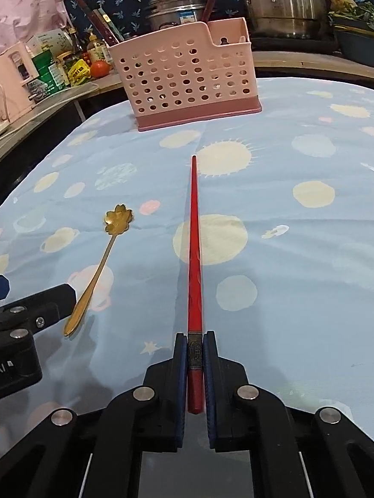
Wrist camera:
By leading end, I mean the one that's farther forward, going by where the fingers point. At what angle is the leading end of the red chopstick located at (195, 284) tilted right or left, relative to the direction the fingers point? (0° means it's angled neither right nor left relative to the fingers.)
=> 1° left
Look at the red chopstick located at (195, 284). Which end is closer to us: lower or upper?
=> lower
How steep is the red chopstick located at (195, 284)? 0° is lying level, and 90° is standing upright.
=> 5°
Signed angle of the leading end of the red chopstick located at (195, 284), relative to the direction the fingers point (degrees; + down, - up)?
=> -34
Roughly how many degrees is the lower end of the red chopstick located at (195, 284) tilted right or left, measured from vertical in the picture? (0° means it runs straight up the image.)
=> 1° right
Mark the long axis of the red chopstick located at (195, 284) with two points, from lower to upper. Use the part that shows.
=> (196, 413) and (193, 156)
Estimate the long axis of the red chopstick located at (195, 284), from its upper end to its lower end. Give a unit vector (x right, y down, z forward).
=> (-0.01, 0.69, -0.73)
